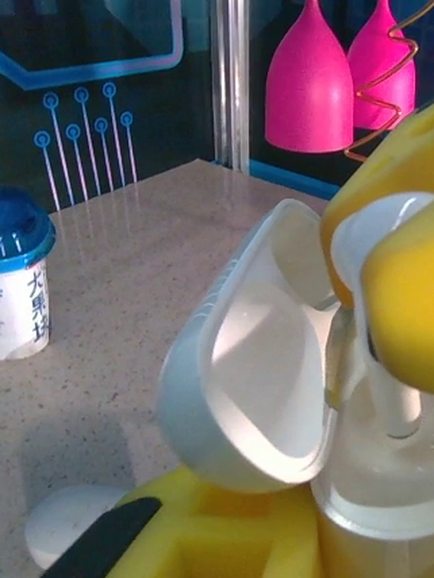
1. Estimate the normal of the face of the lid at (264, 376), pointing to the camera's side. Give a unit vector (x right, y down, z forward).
x=0.69, y=-0.54, z=-0.48
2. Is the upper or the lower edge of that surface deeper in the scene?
the upper edge
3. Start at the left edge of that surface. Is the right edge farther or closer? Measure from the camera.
farther
